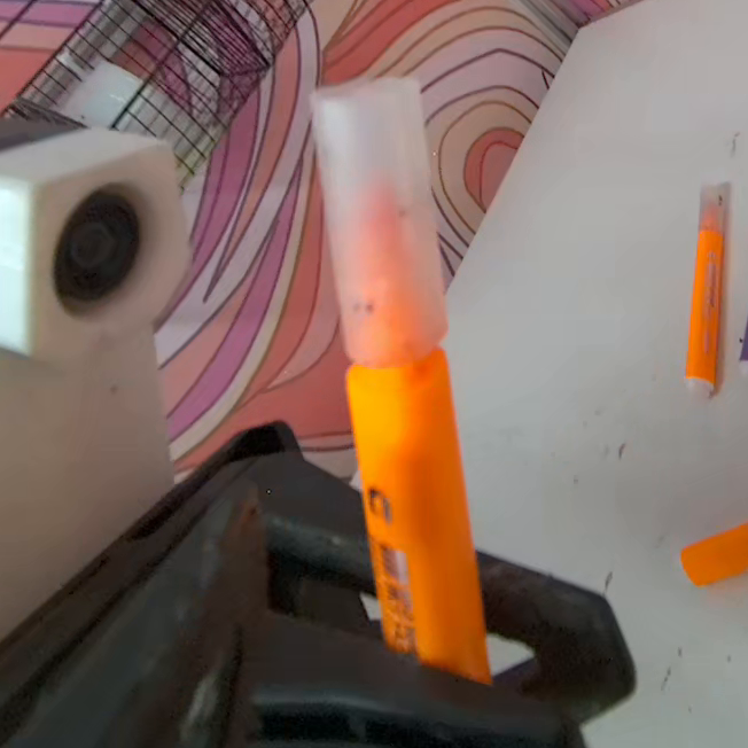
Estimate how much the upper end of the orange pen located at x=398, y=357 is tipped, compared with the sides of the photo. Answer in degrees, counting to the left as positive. 7
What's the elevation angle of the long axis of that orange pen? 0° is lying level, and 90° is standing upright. 47°
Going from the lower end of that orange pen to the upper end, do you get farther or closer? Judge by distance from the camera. closer
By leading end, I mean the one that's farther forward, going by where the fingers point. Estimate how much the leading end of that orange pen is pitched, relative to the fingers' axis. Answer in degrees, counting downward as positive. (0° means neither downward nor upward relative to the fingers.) -70
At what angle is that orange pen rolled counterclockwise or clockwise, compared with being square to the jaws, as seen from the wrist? 7° counterclockwise
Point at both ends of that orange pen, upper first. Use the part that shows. x=364, y=81 and x=440, y=695
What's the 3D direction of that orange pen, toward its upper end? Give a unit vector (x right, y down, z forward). [-0.15, -0.90, -0.41]
